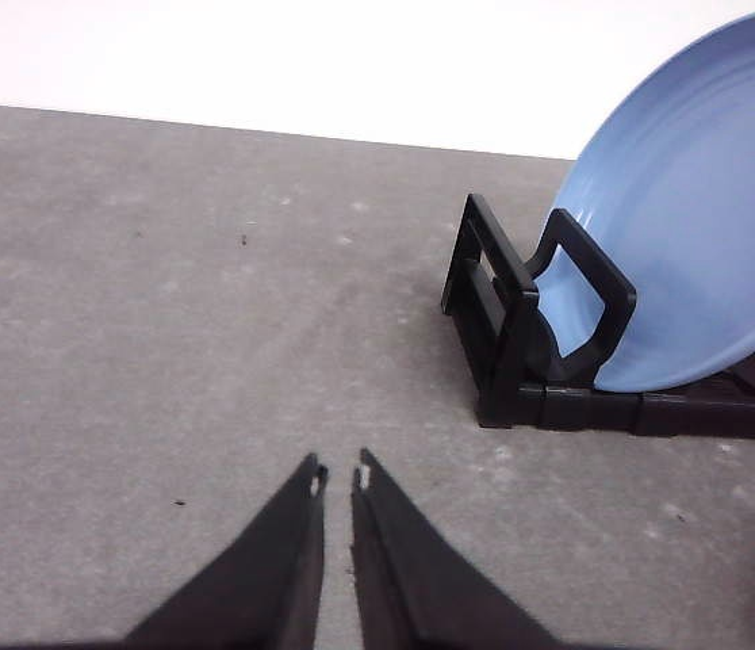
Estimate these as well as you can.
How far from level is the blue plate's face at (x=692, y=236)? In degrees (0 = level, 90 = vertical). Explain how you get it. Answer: Normal (right, down, forward): x=-0.88, y=-0.34, z=-0.33
Up: x=0.14, y=-0.83, z=-0.53
Result: 70°
